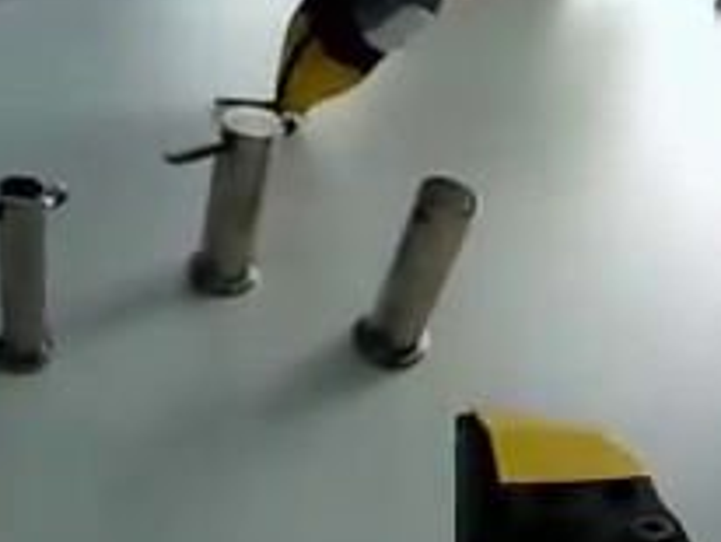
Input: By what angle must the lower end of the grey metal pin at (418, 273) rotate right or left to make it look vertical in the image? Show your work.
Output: Ends: lower (379, 365); upper (455, 180)
Result: Turn it 23° right
